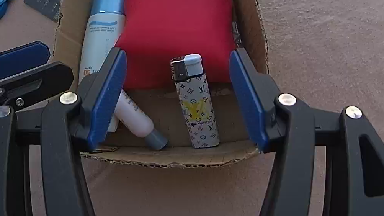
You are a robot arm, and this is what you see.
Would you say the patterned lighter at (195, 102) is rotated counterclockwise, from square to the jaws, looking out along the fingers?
yes
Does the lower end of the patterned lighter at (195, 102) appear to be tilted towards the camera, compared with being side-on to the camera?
no
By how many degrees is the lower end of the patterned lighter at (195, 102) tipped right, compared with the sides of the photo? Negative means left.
14
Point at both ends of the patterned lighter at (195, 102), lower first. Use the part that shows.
(207, 148) and (184, 55)
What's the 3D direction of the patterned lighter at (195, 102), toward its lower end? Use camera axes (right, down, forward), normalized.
x=0.21, y=0.85, z=0.48
